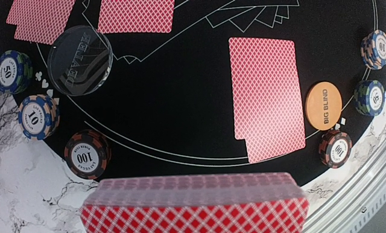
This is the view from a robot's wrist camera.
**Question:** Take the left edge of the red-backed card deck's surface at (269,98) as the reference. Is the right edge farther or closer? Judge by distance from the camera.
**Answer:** Farther

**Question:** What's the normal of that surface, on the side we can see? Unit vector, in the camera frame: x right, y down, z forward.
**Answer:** x=0.08, y=0.14, z=-0.99

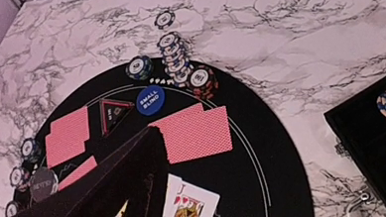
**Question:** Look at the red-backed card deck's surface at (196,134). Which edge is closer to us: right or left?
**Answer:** Right

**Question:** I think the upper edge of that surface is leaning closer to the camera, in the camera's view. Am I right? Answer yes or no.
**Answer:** No

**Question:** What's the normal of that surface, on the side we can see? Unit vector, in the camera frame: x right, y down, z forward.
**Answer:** x=-0.44, y=-0.42, z=-0.79

